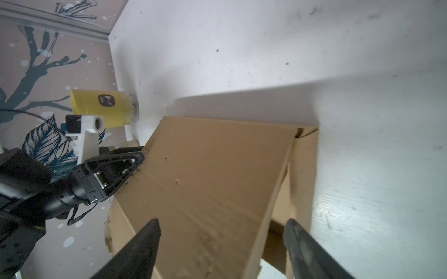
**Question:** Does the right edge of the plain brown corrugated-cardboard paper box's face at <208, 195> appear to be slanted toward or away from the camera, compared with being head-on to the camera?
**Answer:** toward

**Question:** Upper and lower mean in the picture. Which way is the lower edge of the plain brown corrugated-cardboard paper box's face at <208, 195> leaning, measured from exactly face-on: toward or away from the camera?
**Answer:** toward

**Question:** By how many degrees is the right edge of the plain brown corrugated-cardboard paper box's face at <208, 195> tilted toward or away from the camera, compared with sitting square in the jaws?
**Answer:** 31° toward

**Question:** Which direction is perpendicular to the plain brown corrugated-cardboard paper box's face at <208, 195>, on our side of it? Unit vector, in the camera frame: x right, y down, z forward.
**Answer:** (-0.51, -0.57, -0.65)

